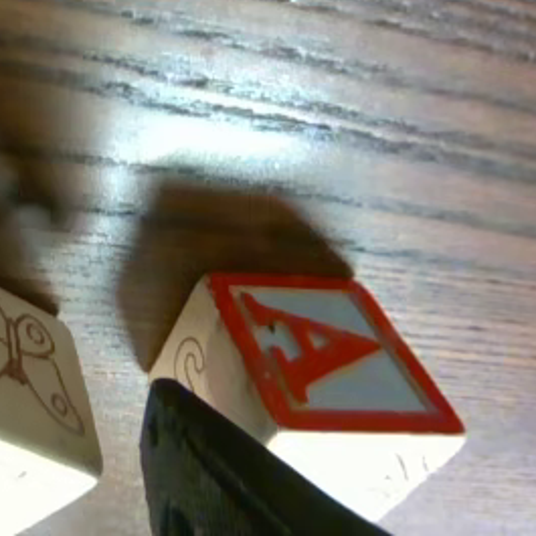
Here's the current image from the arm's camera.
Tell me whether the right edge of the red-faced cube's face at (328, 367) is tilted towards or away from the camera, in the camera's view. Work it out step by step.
Normal (right, down, forward): (0.38, -0.70, -0.60)
Result: Away from the camera.

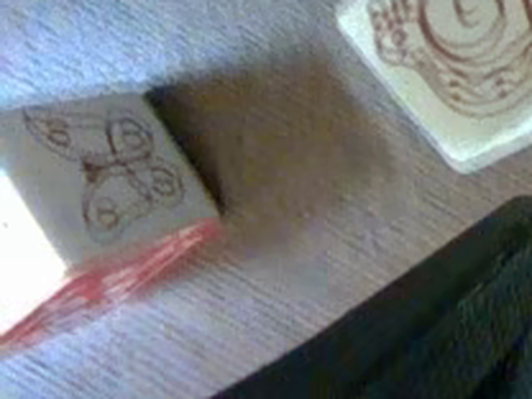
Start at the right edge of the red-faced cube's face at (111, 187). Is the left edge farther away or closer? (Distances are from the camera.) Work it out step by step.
Normal (right, down, forward): (0.61, -0.50, -0.61)
Result: Closer.

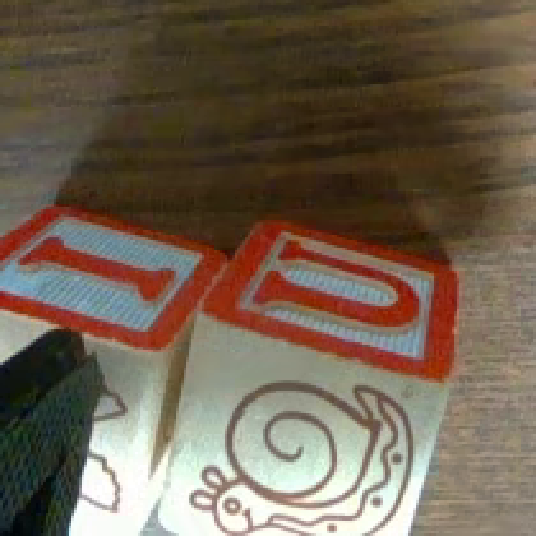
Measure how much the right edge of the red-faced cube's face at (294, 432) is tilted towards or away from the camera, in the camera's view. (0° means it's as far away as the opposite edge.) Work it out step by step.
Normal (right, down, forward): (-0.23, 0.44, -0.87)
Result: Towards the camera by 14°.

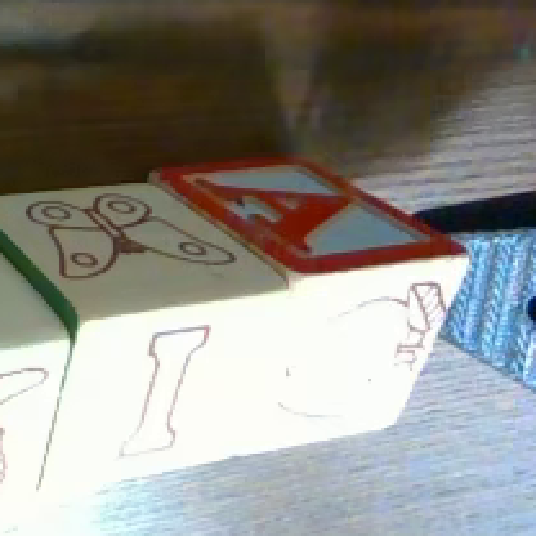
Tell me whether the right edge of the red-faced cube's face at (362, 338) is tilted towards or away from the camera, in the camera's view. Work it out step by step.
Normal (right, down, forward): (0.67, 0.48, -0.57)
Result: Away from the camera.

